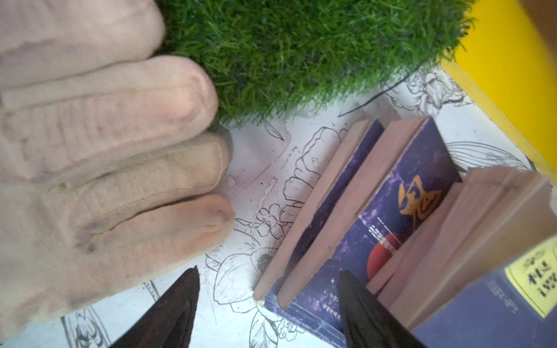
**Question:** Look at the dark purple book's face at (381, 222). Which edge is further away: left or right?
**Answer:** the right edge

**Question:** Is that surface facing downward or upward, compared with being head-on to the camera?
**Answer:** downward

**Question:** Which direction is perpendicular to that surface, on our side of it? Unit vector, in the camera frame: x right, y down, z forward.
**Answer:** (0.40, 0.27, -0.88)

